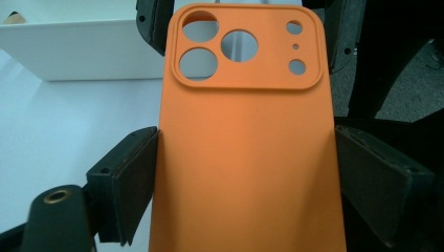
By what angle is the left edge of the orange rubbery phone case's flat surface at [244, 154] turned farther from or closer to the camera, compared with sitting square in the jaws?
0°
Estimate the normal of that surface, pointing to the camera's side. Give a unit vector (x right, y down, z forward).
[-0.01, -0.26, -0.97]
